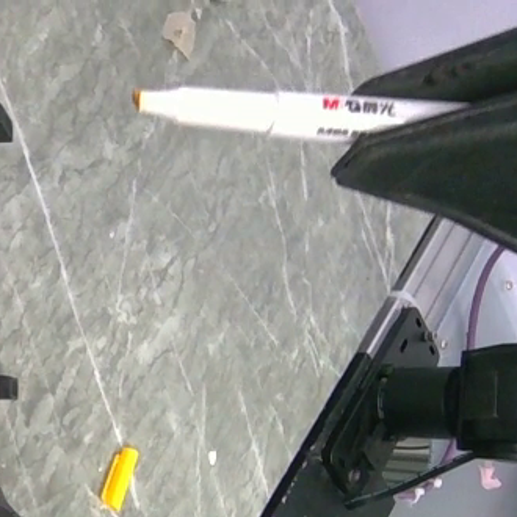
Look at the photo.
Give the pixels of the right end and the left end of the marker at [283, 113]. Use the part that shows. [460, 121] and [131, 105]
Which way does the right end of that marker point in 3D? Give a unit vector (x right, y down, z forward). x=0.96, y=0.10, z=0.25
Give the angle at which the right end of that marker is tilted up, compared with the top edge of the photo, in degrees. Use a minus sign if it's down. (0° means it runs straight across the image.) -3
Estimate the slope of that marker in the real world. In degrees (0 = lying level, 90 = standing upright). 37°
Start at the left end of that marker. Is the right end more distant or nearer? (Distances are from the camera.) More distant
